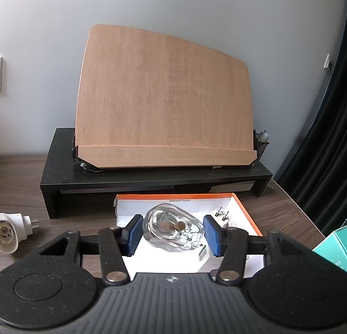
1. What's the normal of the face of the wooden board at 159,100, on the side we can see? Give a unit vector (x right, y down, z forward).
[0.43, 0.03, -0.90]
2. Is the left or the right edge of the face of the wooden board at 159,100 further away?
right
